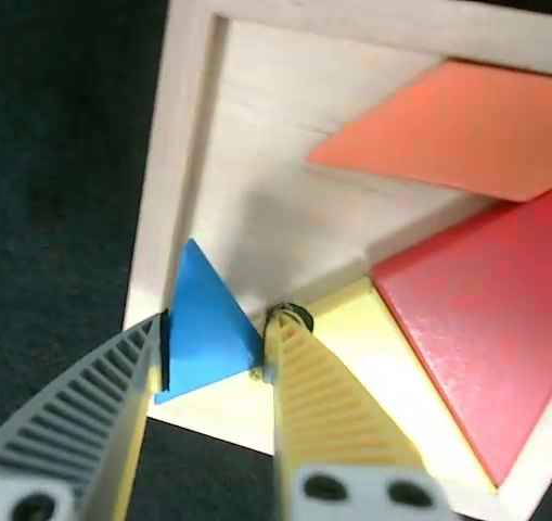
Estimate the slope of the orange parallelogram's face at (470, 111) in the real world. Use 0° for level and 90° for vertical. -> 8°.
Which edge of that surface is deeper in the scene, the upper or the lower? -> The lower edge.
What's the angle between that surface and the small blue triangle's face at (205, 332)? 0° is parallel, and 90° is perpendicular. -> 23°.
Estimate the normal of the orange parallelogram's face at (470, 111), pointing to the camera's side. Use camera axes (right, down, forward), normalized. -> x=-0.19, y=0.42, z=-0.89
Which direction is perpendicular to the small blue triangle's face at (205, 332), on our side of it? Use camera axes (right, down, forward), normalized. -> x=0.08, y=0.13, z=-0.99
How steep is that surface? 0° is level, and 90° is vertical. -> 16°.
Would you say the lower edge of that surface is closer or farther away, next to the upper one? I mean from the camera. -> Farther away.
